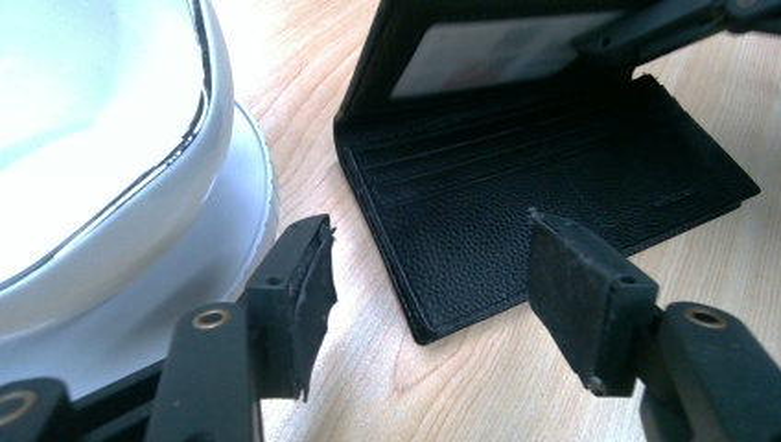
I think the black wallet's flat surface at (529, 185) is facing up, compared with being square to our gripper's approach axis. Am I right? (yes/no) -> yes
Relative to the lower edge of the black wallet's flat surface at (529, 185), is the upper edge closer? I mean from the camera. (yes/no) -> no
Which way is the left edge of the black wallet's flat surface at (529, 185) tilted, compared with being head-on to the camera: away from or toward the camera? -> toward
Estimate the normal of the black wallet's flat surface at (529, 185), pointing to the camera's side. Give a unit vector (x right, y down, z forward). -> x=0.14, y=-0.43, z=-0.89
